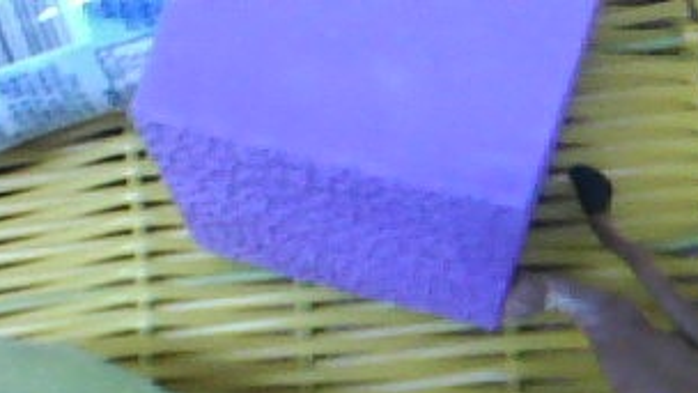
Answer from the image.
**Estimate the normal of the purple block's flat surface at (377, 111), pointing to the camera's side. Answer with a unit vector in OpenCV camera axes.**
(-0.05, -0.39, -0.92)

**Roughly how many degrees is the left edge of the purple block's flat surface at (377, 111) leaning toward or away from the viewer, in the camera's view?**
2° away

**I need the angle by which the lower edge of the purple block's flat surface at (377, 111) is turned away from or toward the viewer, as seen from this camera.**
26° toward

